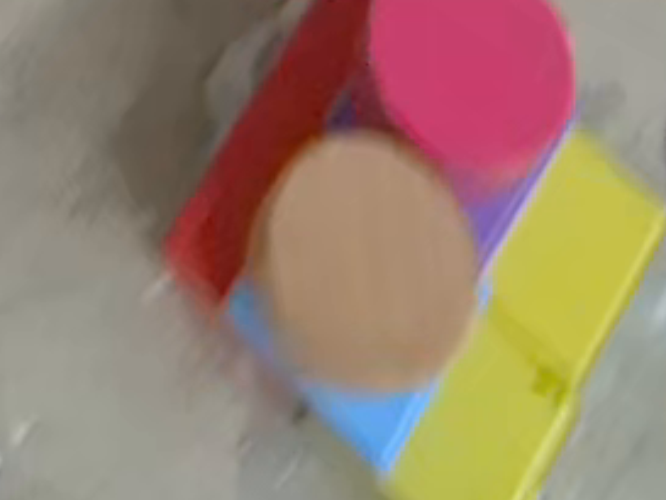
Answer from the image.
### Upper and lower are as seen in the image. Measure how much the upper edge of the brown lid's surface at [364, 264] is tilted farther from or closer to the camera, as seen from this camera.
Farther by 6°.

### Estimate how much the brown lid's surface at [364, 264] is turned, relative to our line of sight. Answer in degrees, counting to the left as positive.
-9

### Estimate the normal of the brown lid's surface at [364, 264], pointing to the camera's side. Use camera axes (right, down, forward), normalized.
x=0.14, y=-0.11, z=-0.98

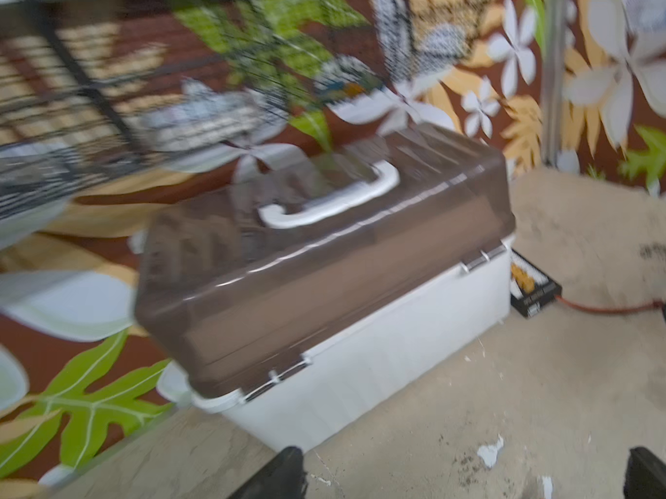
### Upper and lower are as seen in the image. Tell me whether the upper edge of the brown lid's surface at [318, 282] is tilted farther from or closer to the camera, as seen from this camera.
Closer.

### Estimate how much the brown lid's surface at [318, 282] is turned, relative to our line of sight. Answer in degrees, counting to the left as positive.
-13

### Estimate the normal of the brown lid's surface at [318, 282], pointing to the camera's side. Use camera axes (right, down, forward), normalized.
x=0.23, y=0.37, z=-0.90

